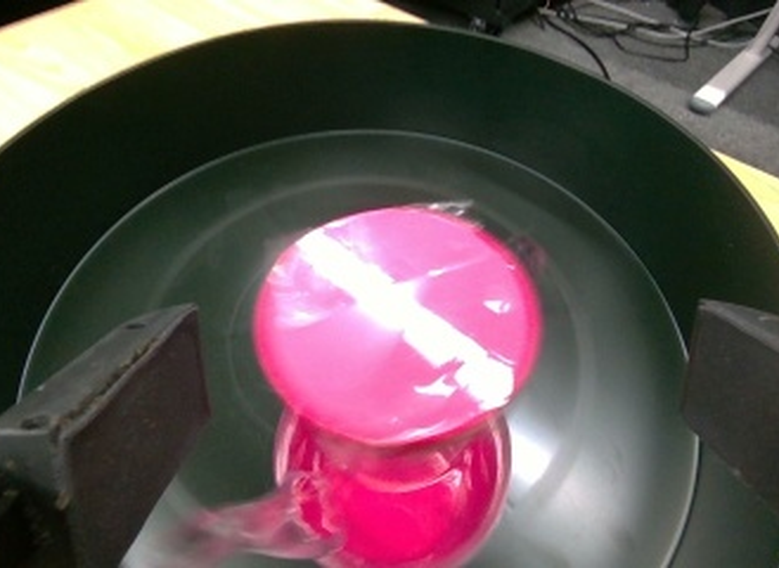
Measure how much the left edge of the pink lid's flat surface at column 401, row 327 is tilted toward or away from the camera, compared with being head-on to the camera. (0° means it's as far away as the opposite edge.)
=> Toward the camera by 2 deg
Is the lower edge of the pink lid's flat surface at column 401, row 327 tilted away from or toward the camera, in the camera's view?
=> Toward the camera
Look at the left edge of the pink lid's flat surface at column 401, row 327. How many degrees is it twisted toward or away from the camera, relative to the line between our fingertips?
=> 0 deg
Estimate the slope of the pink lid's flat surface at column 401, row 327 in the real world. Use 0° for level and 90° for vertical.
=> 1 deg
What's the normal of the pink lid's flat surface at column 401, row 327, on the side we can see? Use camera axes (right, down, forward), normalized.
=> (0.01, -0.58, -0.82)
